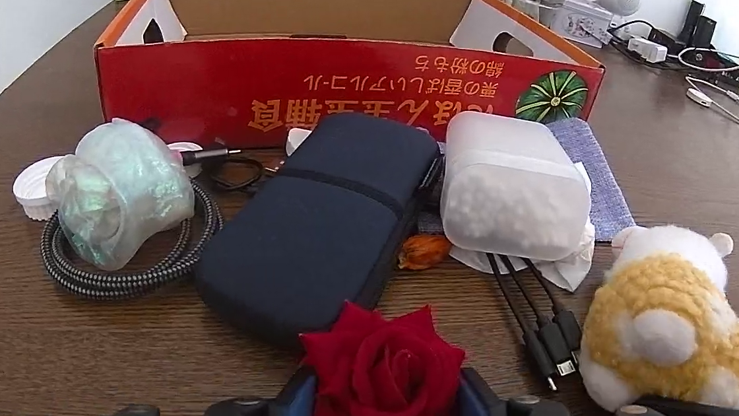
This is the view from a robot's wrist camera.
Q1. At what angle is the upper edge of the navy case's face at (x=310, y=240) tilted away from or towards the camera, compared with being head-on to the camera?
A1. away from the camera by 42 deg

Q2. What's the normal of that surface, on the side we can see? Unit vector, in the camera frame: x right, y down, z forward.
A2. (0.10, -0.71, -0.69)

